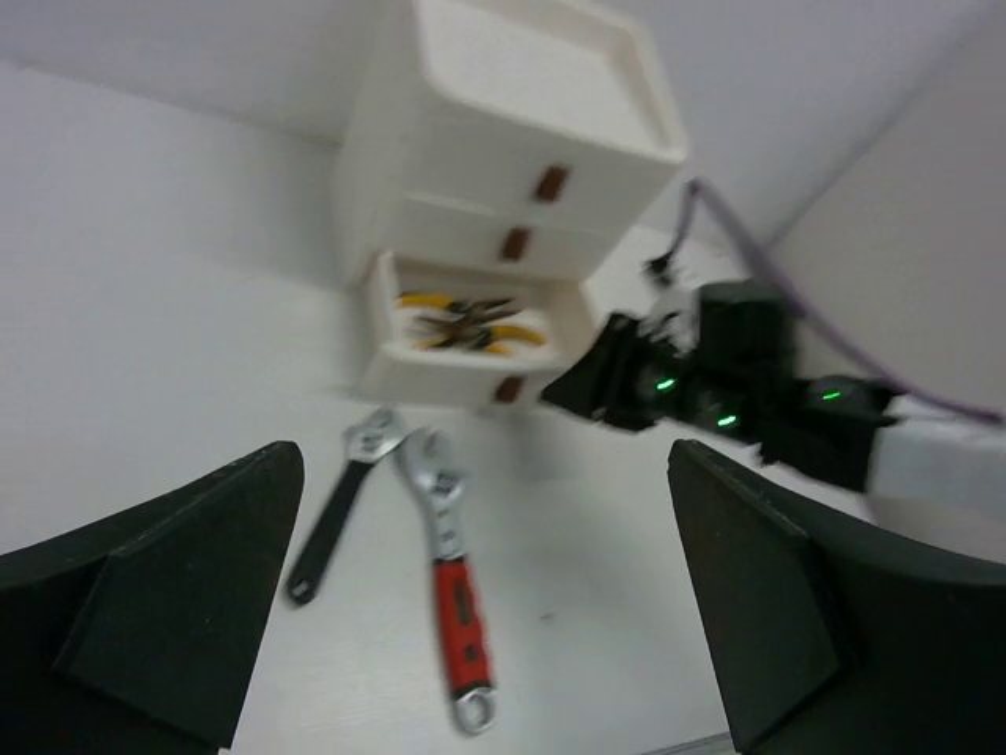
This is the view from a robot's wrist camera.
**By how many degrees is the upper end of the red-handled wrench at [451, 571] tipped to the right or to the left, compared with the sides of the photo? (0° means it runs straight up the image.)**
10 deg left

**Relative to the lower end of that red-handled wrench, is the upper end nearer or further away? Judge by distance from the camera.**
further away

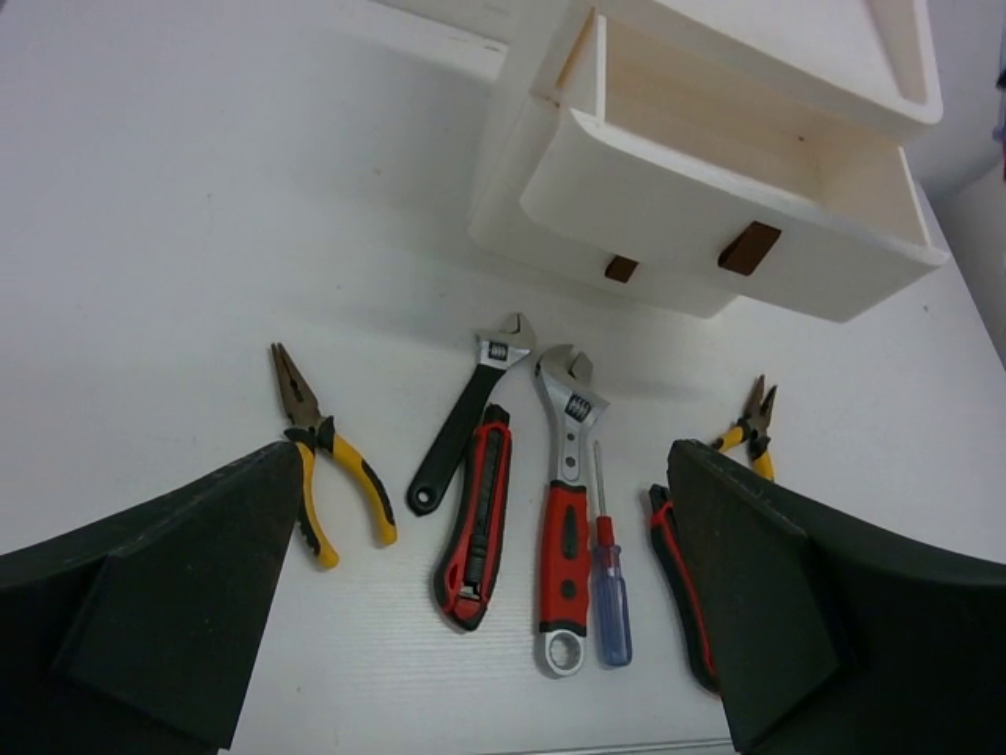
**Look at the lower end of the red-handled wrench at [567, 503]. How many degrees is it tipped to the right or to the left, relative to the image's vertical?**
3 deg left

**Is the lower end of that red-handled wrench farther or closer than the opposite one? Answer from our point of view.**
closer

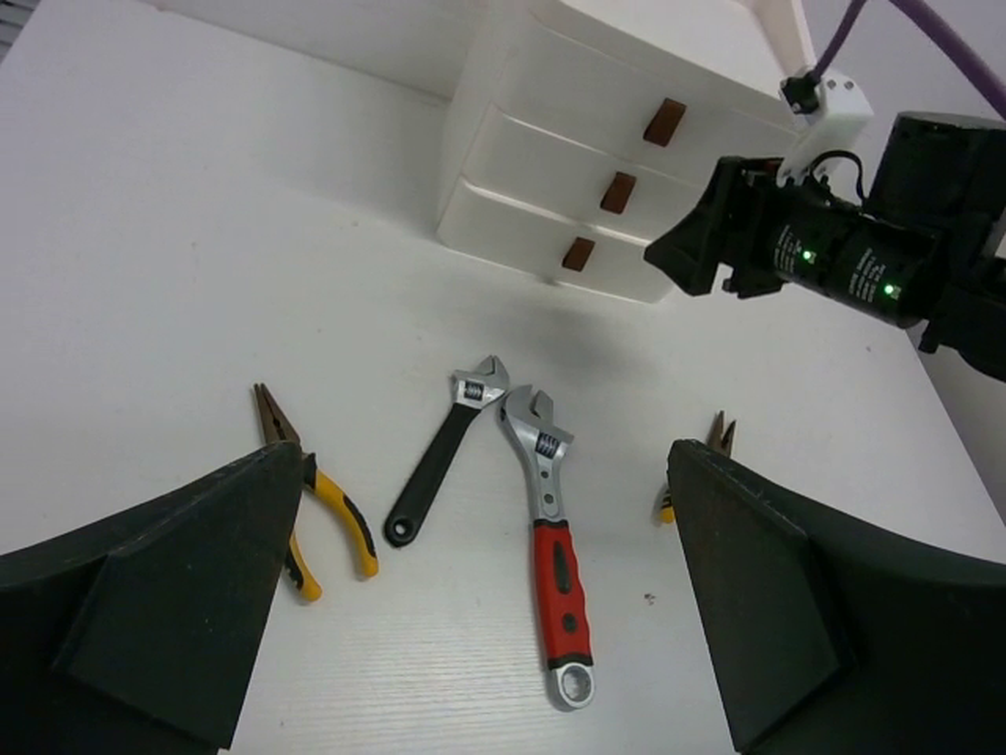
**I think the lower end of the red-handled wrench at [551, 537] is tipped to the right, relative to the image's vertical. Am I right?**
yes

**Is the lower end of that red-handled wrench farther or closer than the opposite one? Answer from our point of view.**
closer

